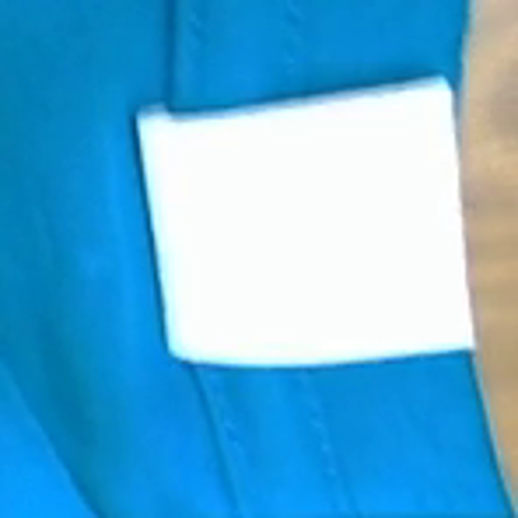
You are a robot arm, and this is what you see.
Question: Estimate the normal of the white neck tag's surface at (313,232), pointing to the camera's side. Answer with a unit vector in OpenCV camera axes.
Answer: x=0.21, y=0.46, z=-0.87

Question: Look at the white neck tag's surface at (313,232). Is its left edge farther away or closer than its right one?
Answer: closer

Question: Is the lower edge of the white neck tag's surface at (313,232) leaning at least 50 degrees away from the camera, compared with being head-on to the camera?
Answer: no

